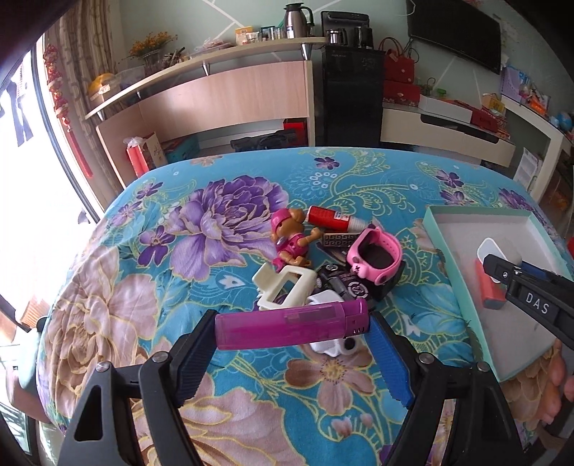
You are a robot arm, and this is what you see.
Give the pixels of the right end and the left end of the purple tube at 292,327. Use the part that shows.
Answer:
368,314 and 215,334
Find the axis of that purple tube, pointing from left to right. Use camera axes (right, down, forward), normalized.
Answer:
(0.99, -0.07, 0.15)
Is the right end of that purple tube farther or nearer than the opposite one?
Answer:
farther
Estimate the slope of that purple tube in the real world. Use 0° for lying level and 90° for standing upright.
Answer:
8 degrees
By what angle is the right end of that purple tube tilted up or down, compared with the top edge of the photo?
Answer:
up by 8 degrees
